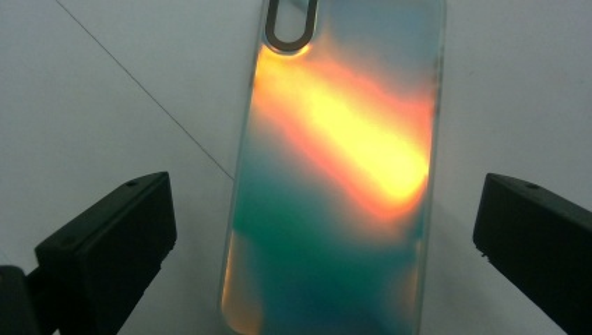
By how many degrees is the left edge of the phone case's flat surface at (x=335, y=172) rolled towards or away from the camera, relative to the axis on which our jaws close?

4° away

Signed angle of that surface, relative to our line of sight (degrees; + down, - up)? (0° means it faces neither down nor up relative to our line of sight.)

-6

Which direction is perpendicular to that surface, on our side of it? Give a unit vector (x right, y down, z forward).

[-0.06, -0.12, -0.99]

